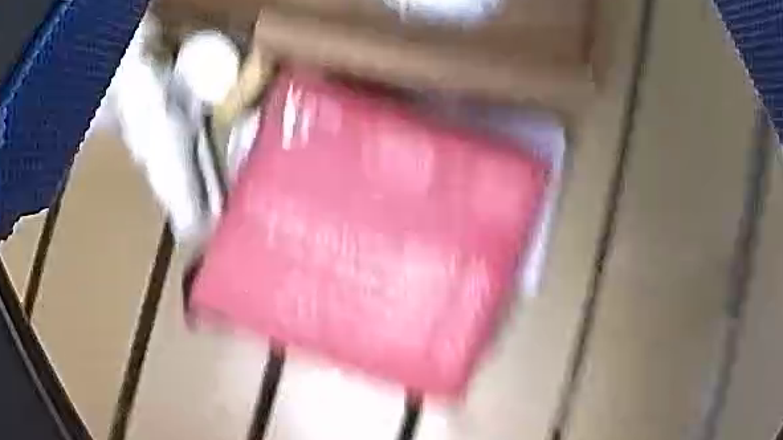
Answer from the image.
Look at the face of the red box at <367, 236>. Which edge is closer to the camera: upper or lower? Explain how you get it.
Normal (right, down, forward): x=-0.12, y=0.15, z=-0.98
Result: Upper

